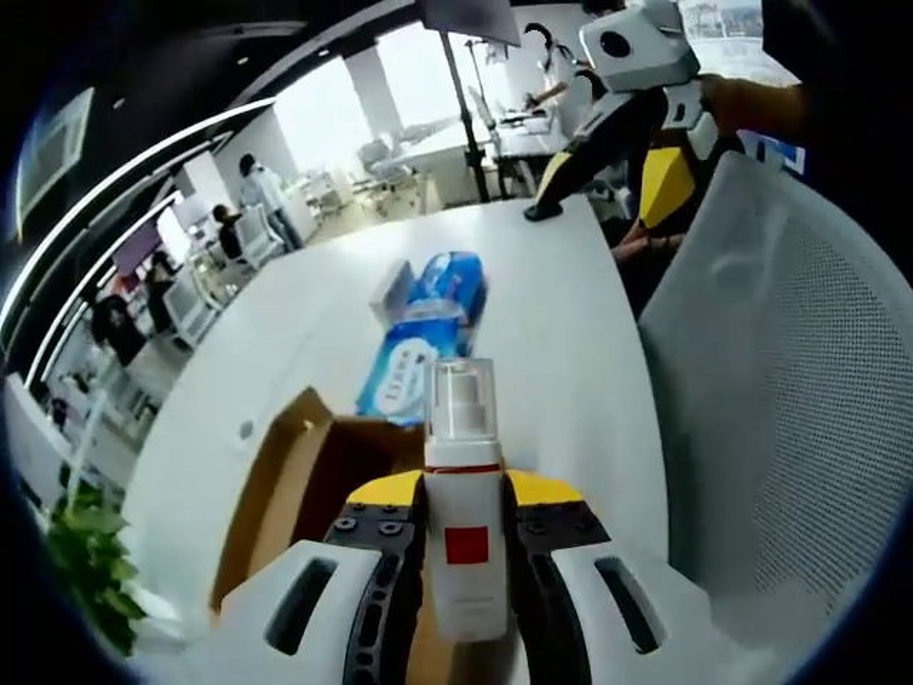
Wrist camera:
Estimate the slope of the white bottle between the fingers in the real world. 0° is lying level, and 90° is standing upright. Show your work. Ends: lower 470,641; upper 459,359
Axis, upper to lower (right, down, forward): (0.02, 0.94, -0.35)
Up: (-0.27, -0.67, -0.69)
Result: 23°
